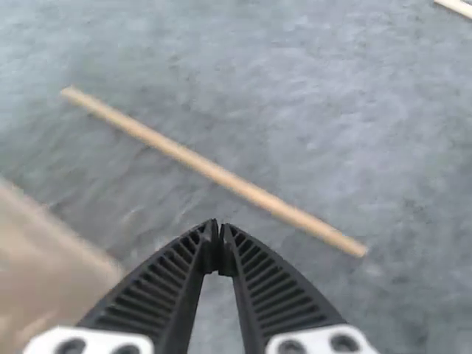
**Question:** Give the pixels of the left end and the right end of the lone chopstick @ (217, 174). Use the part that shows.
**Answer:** (62, 89) and (366, 255)

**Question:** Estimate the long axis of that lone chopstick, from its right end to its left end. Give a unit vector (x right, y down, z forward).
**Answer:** [-0.83, -0.45, 0.34]

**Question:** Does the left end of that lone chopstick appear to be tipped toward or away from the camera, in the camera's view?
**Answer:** Away.

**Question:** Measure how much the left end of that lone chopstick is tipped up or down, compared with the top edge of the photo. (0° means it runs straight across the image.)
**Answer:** Up by 29 deg.

